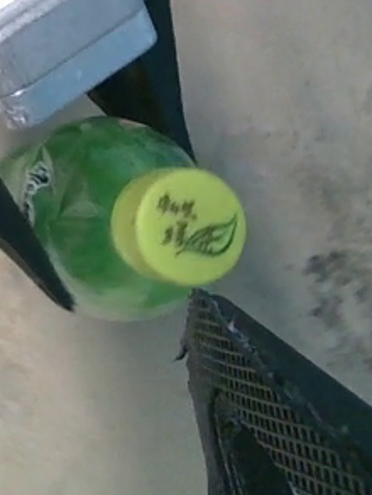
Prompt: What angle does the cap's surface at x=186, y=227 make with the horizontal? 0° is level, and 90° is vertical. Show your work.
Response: Normal (right, down, forward): (0.41, 0.13, -0.90)
Up: (0.45, -0.21, -0.87)
Result: 20°

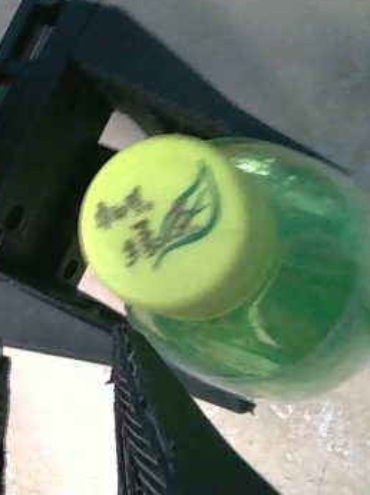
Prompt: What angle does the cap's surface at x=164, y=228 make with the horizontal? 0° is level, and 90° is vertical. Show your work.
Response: Normal (right, down, forward): (-0.28, -0.11, -0.95)
Up: (-0.26, -0.13, -0.96)
Result: 2°

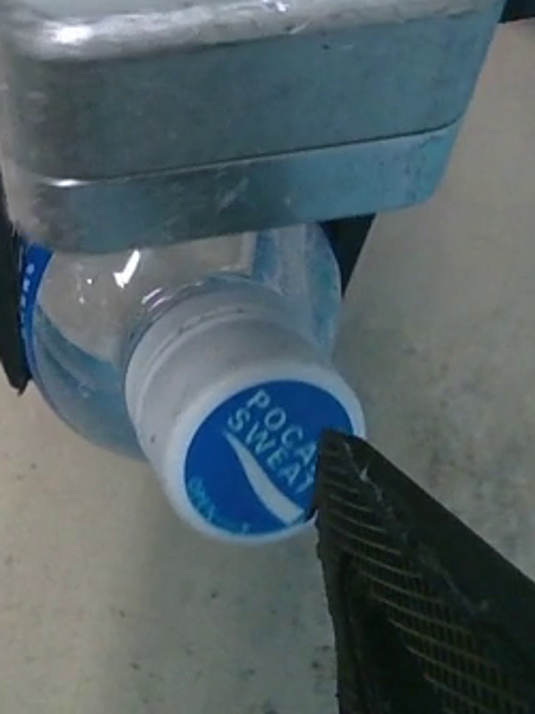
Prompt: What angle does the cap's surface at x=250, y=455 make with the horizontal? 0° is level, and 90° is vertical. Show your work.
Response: Normal (right, down, forward): (0.34, 0.45, -0.83)
Up: (0.52, 0.05, -0.85)
Result: 25°

